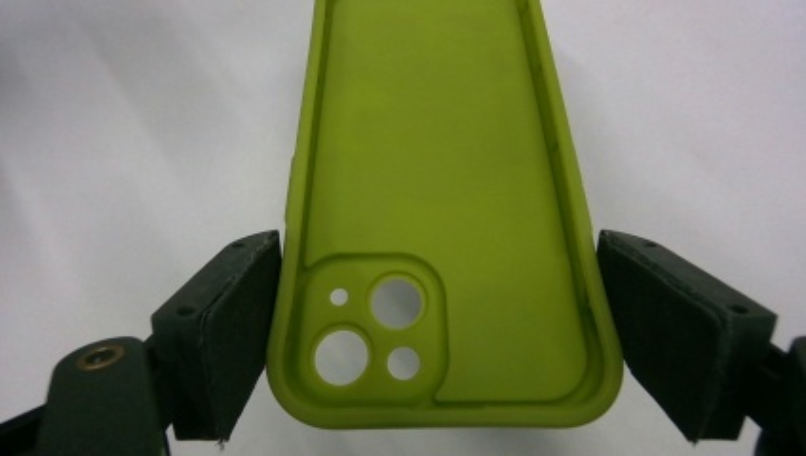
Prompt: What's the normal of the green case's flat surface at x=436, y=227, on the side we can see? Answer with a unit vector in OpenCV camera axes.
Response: x=0.02, y=-0.41, z=-0.91

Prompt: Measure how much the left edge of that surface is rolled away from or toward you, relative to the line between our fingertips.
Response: toward me by 1 degree

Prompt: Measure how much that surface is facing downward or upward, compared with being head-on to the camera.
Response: upward by 24 degrees

